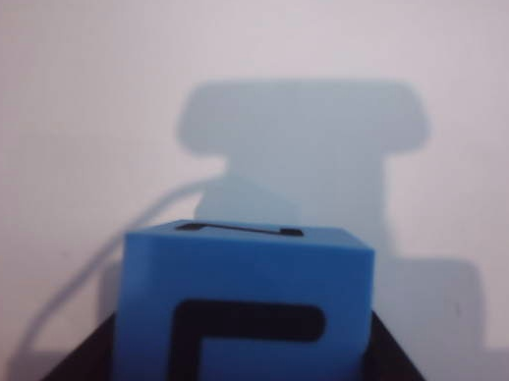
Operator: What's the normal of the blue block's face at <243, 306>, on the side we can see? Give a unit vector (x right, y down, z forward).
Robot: (-0.05, -0.03, -1.00)
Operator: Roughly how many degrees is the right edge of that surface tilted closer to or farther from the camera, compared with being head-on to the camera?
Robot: Closer by 4 degrees
